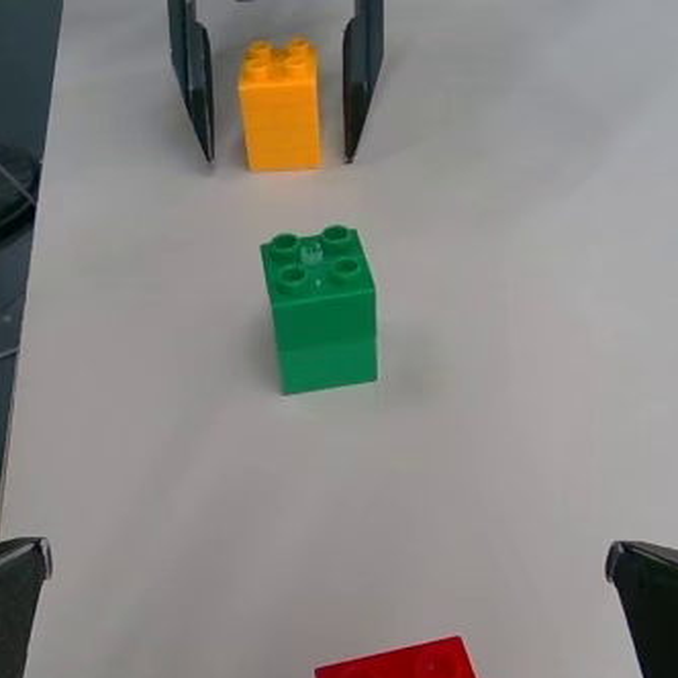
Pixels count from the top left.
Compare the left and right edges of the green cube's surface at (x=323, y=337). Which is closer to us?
The left edge.
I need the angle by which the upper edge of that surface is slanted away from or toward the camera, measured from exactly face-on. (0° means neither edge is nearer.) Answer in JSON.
{"direction": "toward", "degrees": 40}
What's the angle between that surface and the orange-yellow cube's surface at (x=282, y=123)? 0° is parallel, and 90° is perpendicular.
12 degrees.
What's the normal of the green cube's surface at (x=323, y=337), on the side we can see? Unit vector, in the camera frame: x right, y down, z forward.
x=0.17, y=0.63, z=-0.76
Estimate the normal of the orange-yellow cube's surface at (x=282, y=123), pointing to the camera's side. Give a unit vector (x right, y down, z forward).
x=-0.02, y=0.69, z=-0.73
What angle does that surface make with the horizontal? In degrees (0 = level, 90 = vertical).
88 degrees.
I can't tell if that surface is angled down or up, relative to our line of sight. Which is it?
Down.
